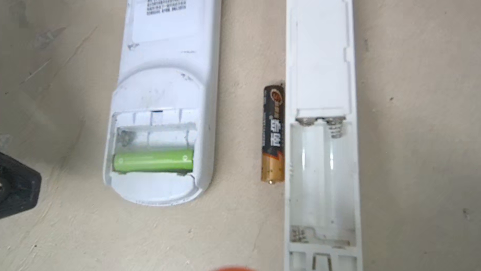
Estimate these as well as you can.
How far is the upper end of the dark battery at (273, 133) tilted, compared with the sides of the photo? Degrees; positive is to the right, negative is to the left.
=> 1
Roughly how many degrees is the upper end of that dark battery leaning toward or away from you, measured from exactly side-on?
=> away by 12 degrees
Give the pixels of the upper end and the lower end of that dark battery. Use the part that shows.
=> (274, 83) and (272, 184)
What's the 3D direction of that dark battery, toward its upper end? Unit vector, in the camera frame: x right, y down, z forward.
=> [0.05, -0.98, 0.19]
